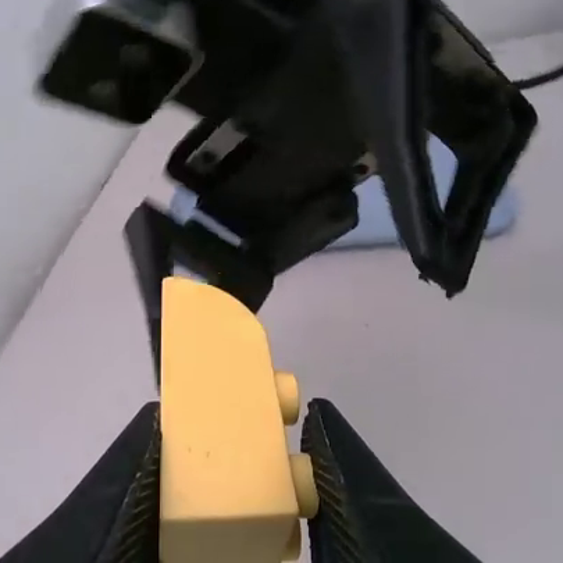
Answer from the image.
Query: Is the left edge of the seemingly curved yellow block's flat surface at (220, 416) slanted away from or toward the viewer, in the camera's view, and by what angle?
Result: Toward by 4°.
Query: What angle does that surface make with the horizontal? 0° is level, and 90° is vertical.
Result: 20°.
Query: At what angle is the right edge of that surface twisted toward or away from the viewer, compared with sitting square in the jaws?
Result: Away by 5°.
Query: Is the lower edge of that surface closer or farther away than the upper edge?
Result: Closer.
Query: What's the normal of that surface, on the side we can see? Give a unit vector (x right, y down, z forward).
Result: (0.13, -0.76, -0.63)
